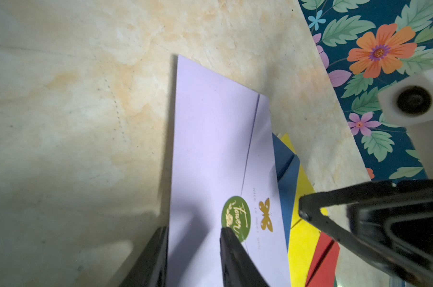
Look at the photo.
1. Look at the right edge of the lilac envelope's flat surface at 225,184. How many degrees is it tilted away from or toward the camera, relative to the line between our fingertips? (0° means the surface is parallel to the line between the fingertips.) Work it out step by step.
Normal (right, down, forward): x=0.61, y=-0.20, z=-0.76
Line between the fingertips: x=0.99, y=0.00, z=0.12
Result: Away by 31°
